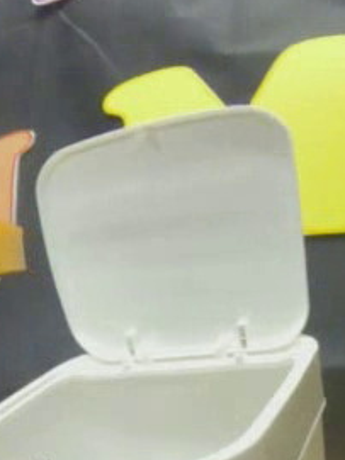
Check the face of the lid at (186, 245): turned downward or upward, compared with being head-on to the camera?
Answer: Down
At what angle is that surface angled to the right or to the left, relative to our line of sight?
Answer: Left by 23°
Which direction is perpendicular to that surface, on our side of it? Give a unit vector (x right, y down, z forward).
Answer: (-0.41, 0.11, -0.91)
